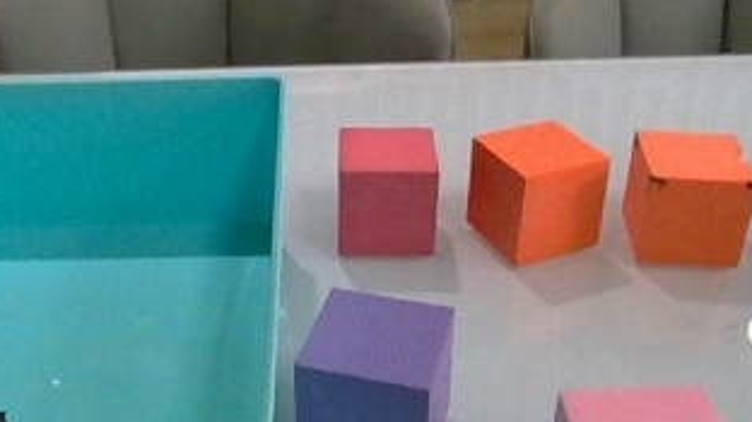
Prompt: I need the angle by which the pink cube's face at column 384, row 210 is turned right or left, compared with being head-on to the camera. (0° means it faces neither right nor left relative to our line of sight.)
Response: 3 degrees right

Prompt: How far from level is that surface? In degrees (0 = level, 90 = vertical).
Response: 88 degrees

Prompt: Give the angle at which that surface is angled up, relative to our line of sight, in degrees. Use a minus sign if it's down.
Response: -32

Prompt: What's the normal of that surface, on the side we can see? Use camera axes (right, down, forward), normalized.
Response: [0.04, 0.53, -0.85]

